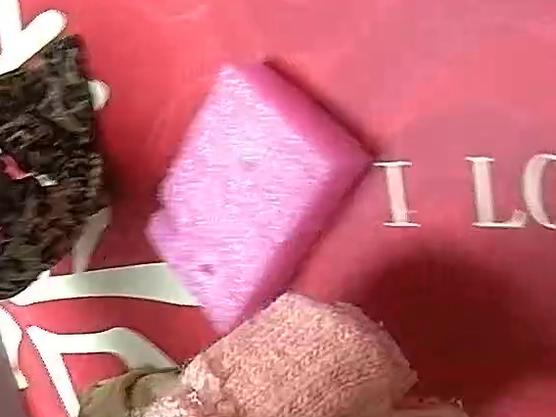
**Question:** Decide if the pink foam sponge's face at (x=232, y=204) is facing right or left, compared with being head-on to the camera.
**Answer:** left

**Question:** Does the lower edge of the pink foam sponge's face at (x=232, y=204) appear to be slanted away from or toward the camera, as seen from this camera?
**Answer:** away

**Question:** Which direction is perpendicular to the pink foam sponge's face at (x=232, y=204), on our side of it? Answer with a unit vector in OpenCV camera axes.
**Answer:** (-0.62, 0.23, -0.75)

